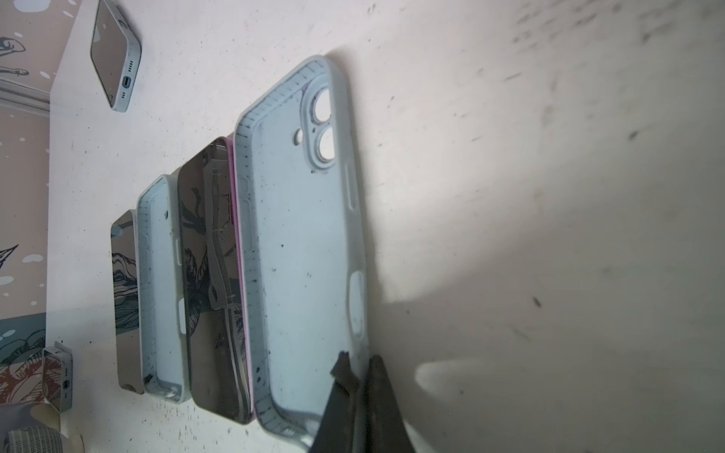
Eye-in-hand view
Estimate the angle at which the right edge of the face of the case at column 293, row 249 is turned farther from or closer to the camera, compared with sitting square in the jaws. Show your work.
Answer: Normal (right, down, forward): (-0.53, -0.02, -0.85)
Line between the fingertips: (1.00, 0.00, 0.01)
Result: Closer to the camera by 33°
